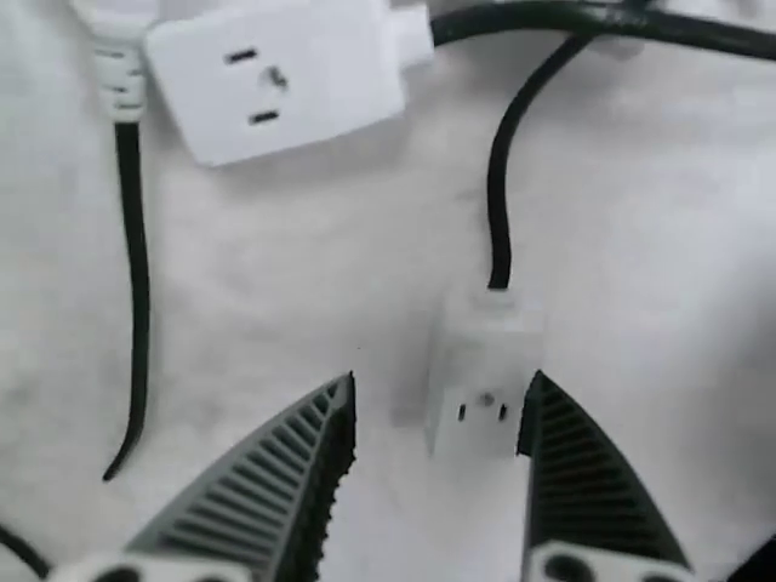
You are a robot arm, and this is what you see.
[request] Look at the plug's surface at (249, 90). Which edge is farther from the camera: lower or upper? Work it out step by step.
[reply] Normal (right, down, forward): [0.04, 0.60, -0.80]
Result: The lower edge.
